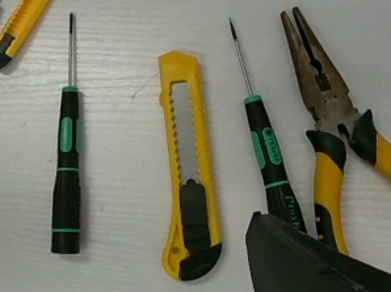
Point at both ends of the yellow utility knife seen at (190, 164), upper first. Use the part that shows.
(181, 50) and (199, 280)
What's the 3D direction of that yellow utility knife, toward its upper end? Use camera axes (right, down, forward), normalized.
[-0.08, -0.98, 0.17]
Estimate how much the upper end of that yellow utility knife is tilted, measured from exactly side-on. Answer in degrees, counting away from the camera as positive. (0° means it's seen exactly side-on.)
8
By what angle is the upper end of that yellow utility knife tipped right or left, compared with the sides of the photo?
4 degrees left
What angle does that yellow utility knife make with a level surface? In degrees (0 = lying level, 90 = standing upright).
2 degrees
